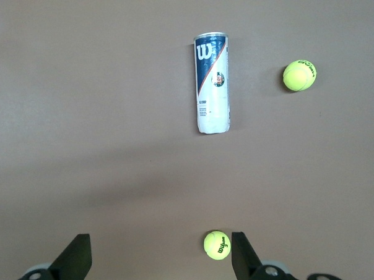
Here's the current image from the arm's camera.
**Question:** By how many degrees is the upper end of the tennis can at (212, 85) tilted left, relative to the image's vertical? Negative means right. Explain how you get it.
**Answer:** Ends: upper (208, 32); lower (215, 133)
Result: 4

